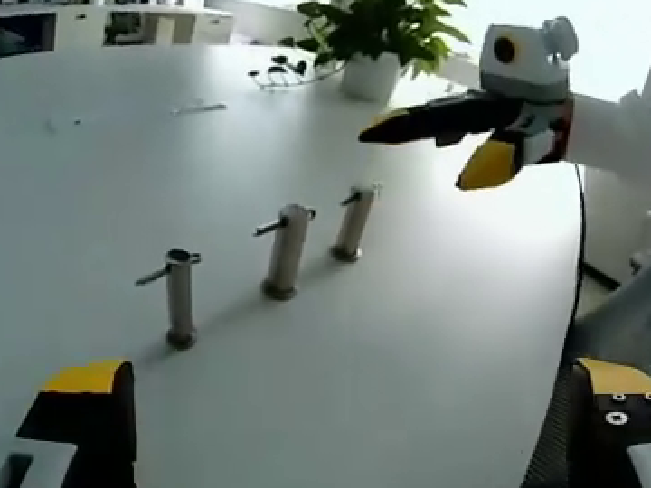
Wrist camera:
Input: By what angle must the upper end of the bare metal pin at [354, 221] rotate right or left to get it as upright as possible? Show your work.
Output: Ends: upper [366, 181]; lower [343, 261]
Axis, lower to upper (right, down, forward): (0.21, -0.81, -0.54)
Up: (0.23, -0.80, -0.56)
Result: turn it right by 1°
